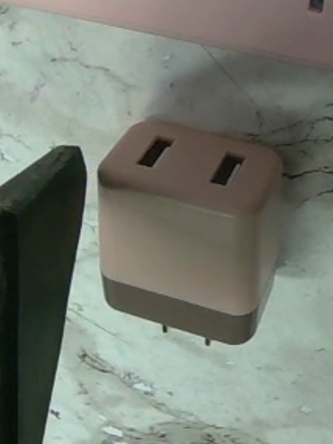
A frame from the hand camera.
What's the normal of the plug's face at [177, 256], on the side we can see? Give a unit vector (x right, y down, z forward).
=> x=-0.38, y=0.61, z=-0.70
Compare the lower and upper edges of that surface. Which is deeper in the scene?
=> Lower.
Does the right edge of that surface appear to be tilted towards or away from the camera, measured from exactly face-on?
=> Towards.
